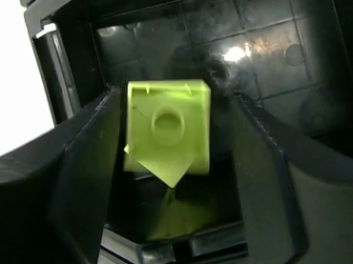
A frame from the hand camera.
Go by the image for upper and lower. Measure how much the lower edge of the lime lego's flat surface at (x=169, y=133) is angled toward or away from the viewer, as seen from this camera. 12 deg away
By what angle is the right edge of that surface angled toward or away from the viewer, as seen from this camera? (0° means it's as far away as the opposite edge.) 0 deg
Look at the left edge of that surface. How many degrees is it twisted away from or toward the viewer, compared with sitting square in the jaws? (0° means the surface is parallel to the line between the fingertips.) 2 deg toward
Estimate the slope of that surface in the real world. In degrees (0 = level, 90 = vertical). 2 deg
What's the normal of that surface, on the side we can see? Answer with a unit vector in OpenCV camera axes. x=0.02, y=0.21, z=-0.98
